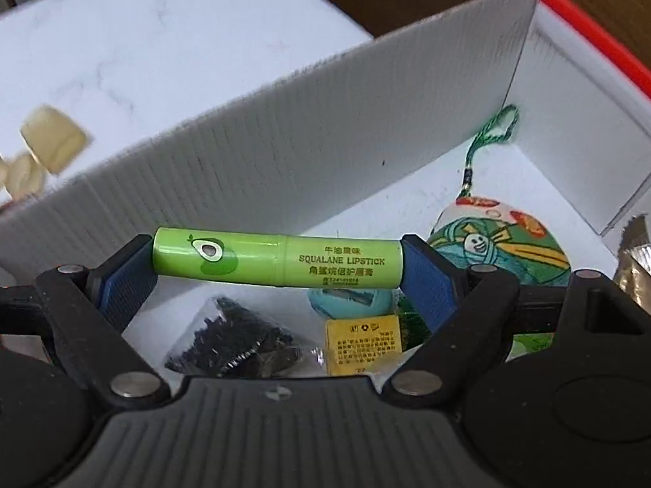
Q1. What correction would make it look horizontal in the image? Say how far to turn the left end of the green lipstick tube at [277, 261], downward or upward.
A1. turn it down by 4 degrees

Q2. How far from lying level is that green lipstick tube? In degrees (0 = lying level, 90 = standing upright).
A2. 6 degrees

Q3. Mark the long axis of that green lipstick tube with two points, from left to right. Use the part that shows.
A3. [153, 250] and [402, 265]

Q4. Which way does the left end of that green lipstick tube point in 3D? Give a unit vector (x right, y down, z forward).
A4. (-0.99, -0.05, -0.09)

